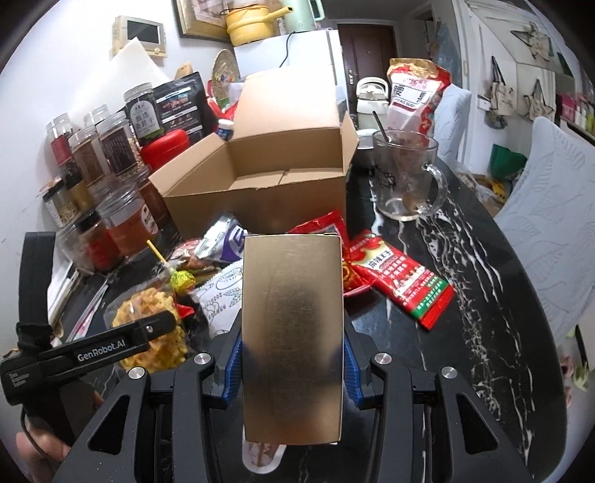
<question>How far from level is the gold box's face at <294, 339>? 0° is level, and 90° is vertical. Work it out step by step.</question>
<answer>Normal (right, down, forward): (-0.03, -0.31, -0.95)
Up: (-0.14, -0.76, -0.64)
Result: 32 deg</answer>
